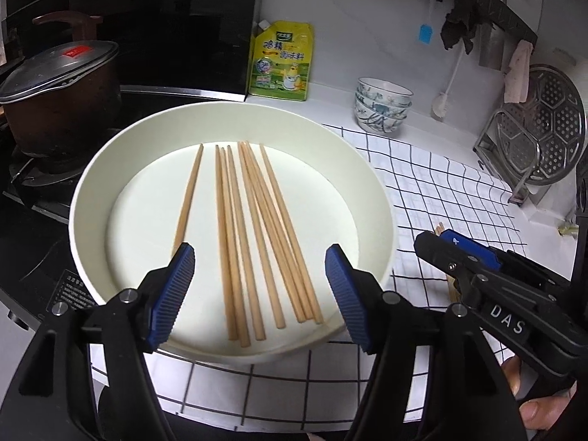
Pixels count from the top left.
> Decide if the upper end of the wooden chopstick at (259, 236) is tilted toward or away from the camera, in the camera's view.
Away.
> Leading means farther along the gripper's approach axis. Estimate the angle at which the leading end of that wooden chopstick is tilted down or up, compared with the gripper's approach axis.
Up by 30°.
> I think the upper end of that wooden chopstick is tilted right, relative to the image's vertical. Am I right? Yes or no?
No.
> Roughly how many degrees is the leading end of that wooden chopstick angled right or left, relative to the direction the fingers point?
Left by 12°.
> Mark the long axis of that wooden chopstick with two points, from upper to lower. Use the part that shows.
(239, 142) and (280, 328)
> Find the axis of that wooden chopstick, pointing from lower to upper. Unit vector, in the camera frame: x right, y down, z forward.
(-0.27, -0.79, 0.54)
